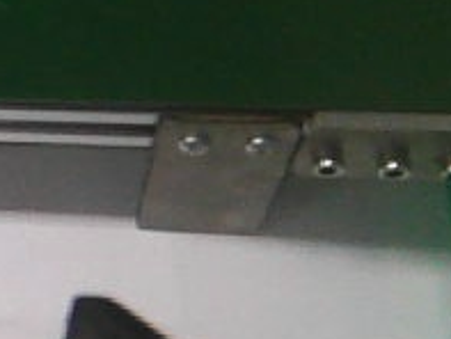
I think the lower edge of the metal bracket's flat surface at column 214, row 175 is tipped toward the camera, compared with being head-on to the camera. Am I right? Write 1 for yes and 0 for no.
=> 0
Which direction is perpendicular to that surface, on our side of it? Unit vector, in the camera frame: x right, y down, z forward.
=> (0.07, 0.89, -0.45)
